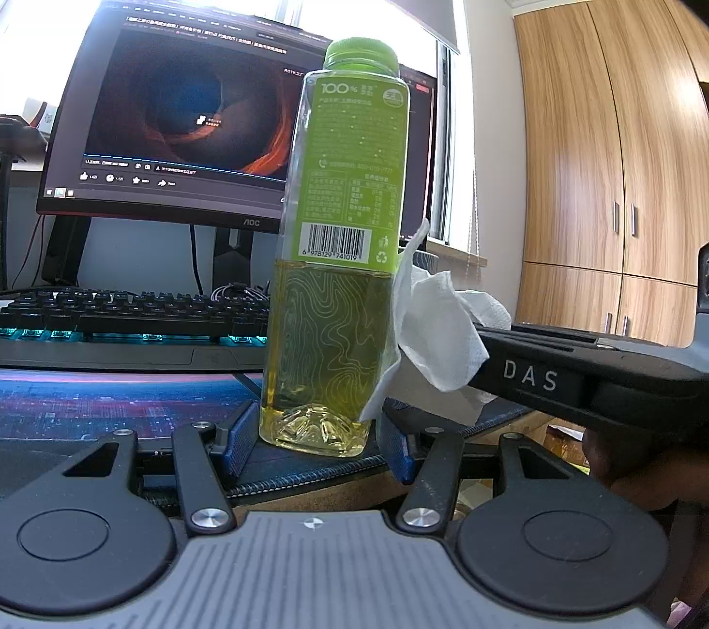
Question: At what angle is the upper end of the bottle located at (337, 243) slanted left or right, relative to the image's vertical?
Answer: 6 degrees right.

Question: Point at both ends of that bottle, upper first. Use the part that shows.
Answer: (358, 37) and (312, 453)

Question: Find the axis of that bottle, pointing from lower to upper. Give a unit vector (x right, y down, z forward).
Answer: (0.12, -0.99, -0.11)

